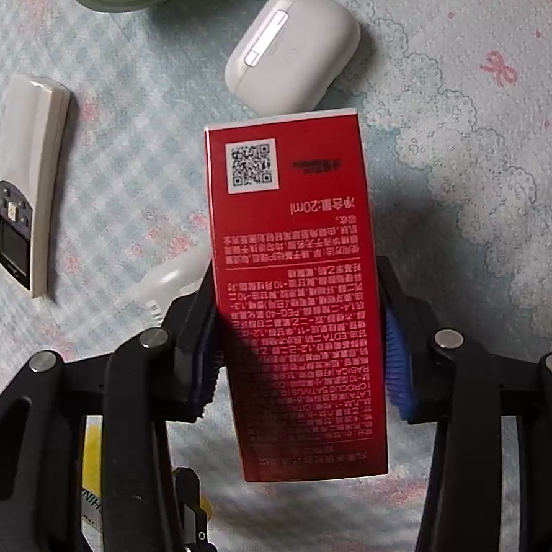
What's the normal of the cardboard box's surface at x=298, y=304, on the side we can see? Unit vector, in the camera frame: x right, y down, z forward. x=-0.14, y=0.13, z=-0.98
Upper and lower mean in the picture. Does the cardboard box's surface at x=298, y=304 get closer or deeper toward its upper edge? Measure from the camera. closer
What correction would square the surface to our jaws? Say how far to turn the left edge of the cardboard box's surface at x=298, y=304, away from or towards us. turn it 5 deg towards us
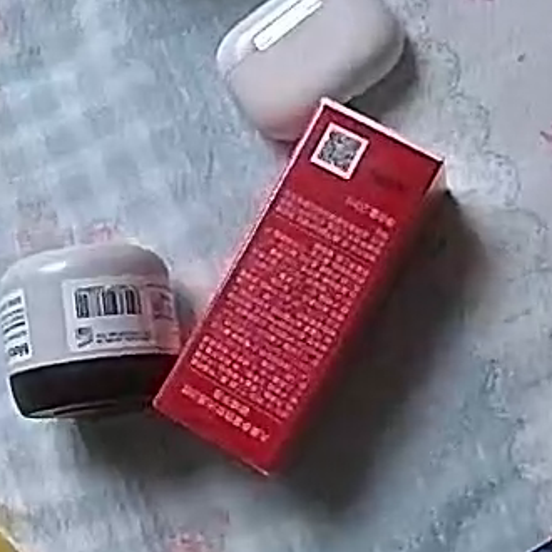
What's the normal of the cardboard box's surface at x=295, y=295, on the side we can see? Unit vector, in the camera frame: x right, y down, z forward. x=-0.18, y=-0.13, z=-0.97
